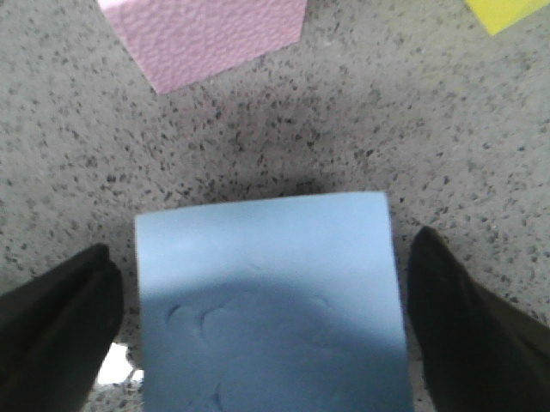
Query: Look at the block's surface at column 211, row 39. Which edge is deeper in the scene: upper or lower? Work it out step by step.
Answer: Normal (right, down, forward): (0.40, 0.91, -0.08)
Result: Lower
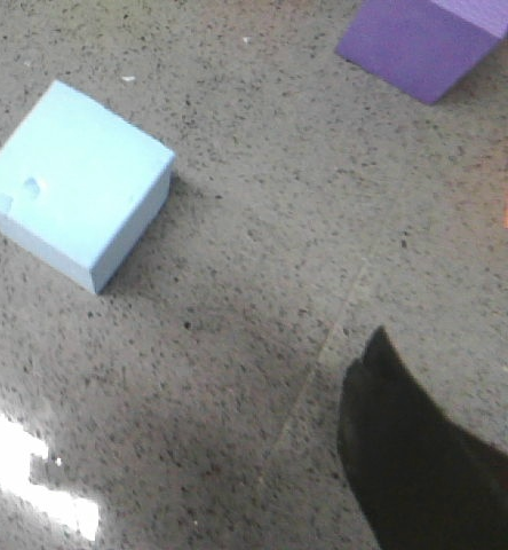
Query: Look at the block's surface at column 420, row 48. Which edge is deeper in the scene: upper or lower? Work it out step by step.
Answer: Normal (right, down, forward): (-0.49, 0.82, -0.28)
Result: Lower
